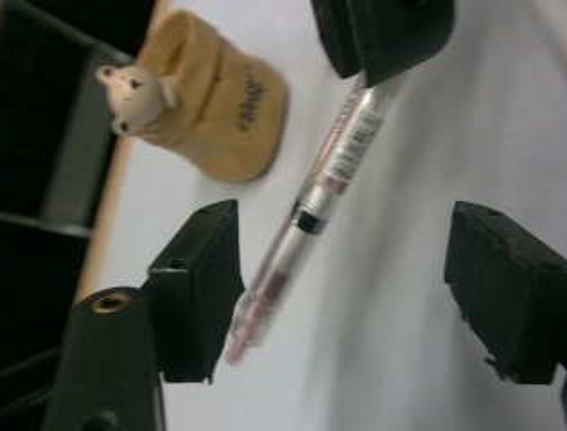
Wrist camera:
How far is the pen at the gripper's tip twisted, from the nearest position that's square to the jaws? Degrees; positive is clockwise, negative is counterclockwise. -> 27
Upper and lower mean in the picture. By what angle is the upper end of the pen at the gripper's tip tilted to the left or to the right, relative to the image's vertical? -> 28° right
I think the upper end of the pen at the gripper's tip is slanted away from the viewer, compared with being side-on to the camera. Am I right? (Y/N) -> N
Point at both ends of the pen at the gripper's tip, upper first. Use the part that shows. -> (x=387, y=65) and (x=230, y=363)
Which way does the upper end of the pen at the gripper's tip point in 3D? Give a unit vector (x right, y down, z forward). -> x=0.43, y=-0.86, z=-0.28
